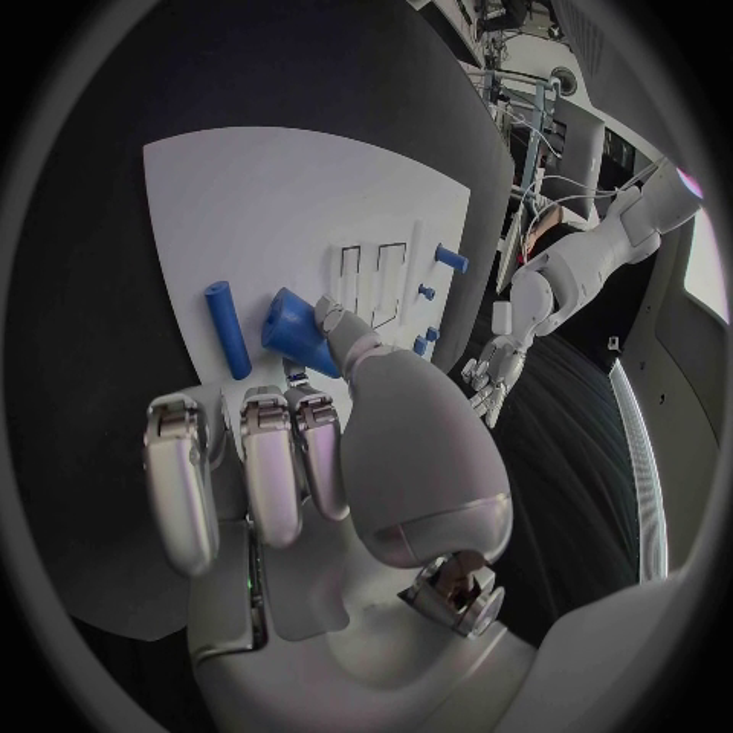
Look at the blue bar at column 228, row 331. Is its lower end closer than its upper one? no
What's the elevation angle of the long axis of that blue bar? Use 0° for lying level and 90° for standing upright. 1°
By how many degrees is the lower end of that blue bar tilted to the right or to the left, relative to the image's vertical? 18° right
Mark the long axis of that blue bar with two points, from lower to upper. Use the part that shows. column 244, row 376 and column 214, row 283
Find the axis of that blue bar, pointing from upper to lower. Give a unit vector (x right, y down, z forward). x=-0.01, y=0.76, z=0.65
